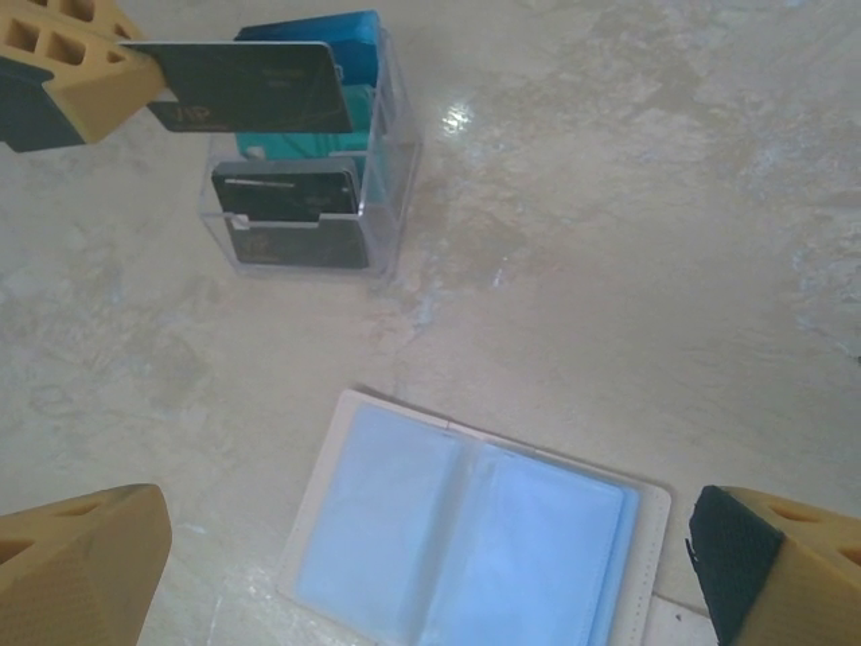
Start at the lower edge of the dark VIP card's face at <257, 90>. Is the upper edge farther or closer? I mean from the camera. closer
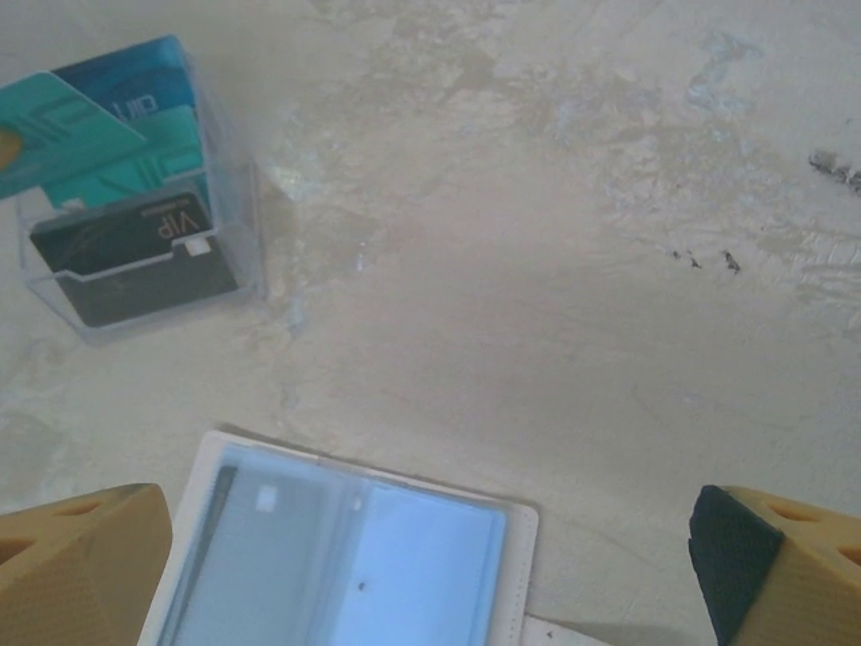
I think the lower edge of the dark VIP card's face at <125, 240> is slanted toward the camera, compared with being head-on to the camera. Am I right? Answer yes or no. no
